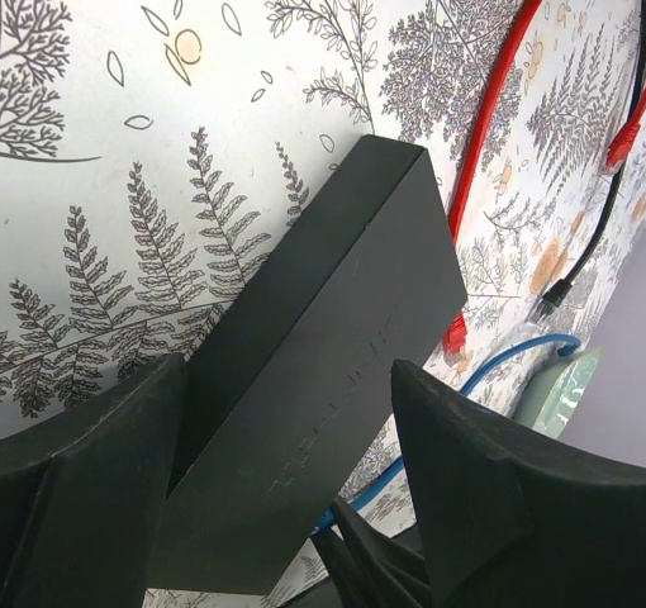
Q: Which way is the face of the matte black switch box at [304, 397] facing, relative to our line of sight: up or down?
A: Down.
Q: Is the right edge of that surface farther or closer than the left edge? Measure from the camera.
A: Farther.
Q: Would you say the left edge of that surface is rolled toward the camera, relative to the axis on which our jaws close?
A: Yes.
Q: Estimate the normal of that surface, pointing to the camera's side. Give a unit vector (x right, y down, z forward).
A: x=0.72, y=0.39, z=-0.58
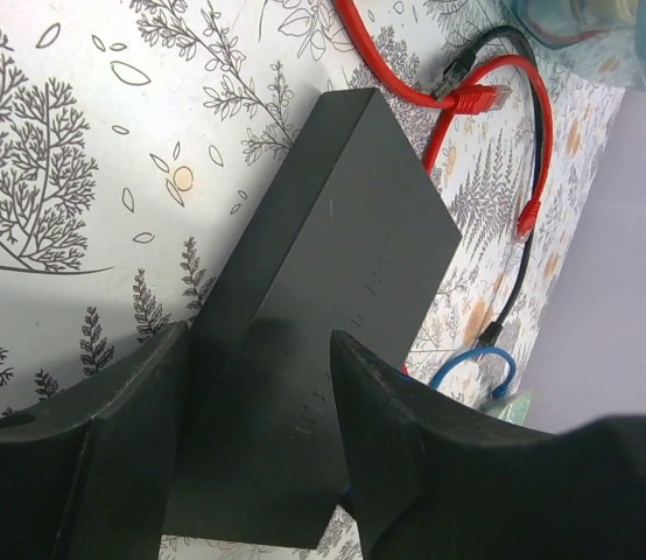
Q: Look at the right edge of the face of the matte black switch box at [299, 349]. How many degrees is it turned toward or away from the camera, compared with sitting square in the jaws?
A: 41 degrees away.
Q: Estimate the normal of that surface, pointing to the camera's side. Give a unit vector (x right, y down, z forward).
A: x=0.73, y=0.21, z=-0.64
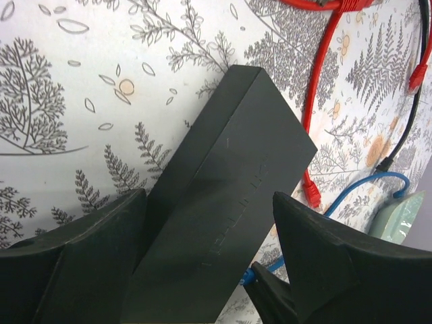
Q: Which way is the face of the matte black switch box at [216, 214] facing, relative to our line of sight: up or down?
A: Down.
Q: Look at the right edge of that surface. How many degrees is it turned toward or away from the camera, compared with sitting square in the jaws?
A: 38 degrees away.
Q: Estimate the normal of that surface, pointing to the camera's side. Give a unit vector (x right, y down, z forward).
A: x=0.62, y=0.32, z=-0.72
